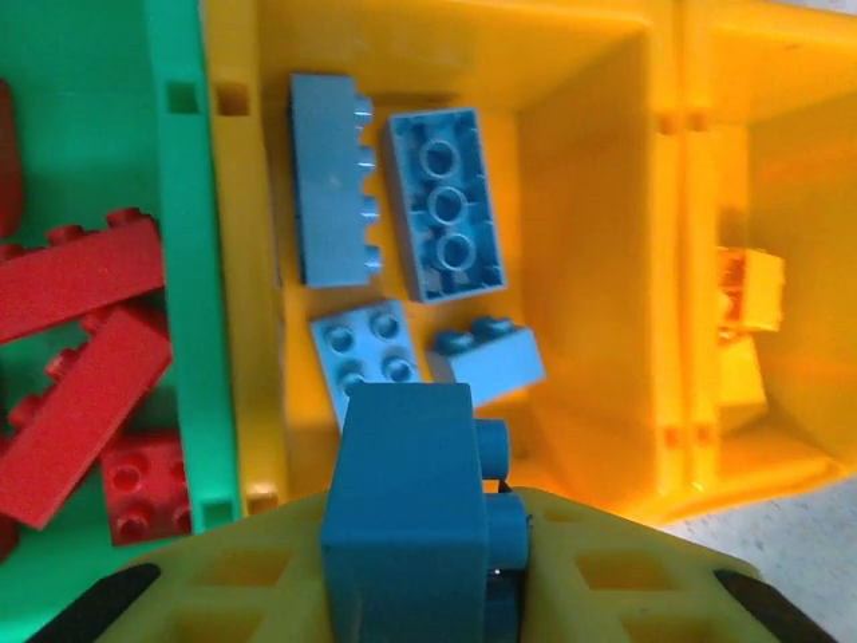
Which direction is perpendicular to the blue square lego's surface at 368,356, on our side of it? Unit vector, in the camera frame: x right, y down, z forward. [0.30, 0.08, -0.95]
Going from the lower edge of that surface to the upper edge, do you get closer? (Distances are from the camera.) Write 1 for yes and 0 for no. 1
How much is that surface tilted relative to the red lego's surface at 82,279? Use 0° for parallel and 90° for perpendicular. 2 degrees.
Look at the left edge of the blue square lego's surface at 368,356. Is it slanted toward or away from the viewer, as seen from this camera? Toward.
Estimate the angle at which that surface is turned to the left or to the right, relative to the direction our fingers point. Right by 20 degrees.
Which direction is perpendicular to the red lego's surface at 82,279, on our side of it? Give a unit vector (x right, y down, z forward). [0.28, 0.05, -0.96]
